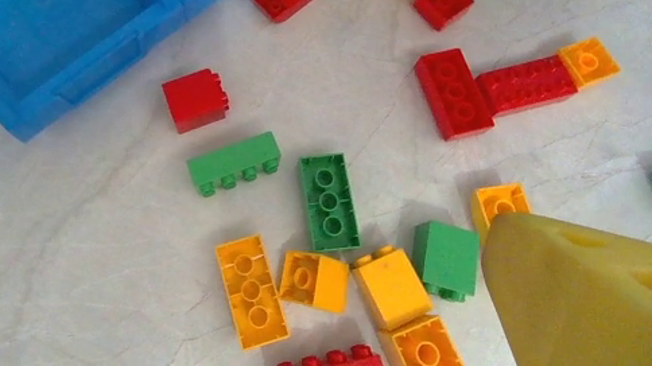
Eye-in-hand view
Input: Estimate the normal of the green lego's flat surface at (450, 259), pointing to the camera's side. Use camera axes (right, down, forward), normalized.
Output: (0.16, -0.13, -0.98)
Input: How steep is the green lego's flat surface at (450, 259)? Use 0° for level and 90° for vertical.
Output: 3 degrees
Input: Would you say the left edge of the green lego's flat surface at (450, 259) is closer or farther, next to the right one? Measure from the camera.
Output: closer
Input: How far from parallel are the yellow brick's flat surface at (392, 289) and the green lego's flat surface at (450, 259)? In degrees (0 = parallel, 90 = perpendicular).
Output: 4 degrees
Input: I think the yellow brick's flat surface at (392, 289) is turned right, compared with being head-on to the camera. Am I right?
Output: yes
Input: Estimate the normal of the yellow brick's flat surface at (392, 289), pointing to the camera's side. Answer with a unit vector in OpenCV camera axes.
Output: (0.14, -0.19, -0.97)
